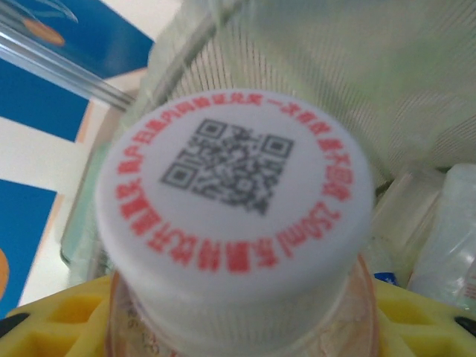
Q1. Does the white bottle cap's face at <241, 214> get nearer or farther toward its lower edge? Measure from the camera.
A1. nearer

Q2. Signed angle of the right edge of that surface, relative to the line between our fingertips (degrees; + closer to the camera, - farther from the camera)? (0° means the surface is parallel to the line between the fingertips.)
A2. -1

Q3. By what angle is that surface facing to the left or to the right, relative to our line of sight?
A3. 2° right

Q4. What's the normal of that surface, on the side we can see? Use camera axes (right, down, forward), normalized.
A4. (0.03, -0.57, -0.82)

